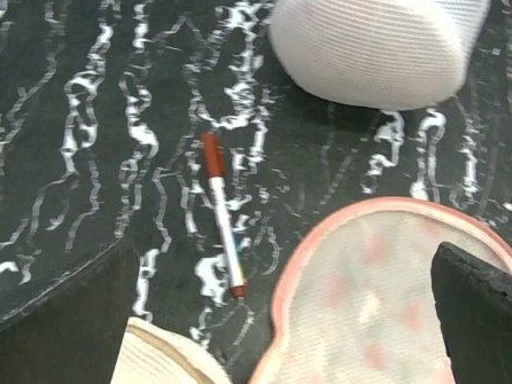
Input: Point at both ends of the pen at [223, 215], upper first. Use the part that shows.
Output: [208, 133] and [239, 297]
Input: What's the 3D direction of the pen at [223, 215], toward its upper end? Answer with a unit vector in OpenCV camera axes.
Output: x=-0.20, y=-0.90, z=0.38
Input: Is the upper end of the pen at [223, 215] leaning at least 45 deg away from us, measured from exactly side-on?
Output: no
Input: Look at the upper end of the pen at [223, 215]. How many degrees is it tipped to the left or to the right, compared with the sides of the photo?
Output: 11 deg to the left
